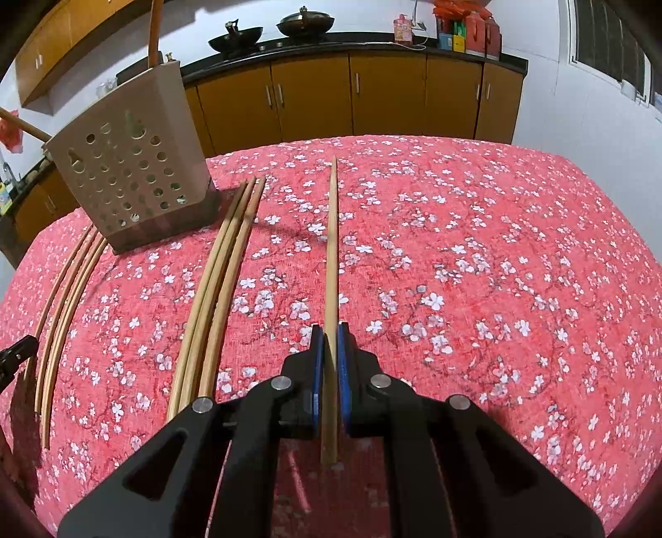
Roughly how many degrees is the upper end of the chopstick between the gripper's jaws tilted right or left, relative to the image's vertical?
1° right
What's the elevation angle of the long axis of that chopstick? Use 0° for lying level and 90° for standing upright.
2°
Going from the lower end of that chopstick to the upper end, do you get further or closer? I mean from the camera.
further
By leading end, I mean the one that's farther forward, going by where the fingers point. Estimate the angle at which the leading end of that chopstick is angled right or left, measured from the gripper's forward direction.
1° right
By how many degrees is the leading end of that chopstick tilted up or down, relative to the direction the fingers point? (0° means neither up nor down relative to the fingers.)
33° up
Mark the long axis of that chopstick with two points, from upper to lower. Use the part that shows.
(333, 157) and (329, 465)
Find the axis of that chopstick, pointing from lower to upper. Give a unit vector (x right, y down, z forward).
x=0.01, y=-0.74, z=0.67
